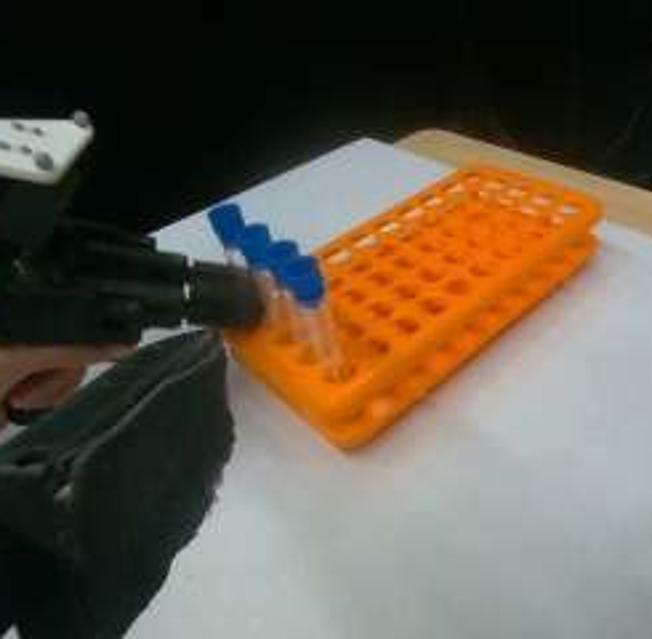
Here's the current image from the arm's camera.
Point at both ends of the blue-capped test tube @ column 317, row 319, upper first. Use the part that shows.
column 298, row 257 and column 335, row 380
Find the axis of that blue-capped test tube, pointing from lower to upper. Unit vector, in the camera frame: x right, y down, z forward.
(-0.20, -0.70, -0.69)
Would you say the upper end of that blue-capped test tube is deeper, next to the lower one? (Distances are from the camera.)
no
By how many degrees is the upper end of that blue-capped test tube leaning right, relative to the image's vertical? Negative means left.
-17
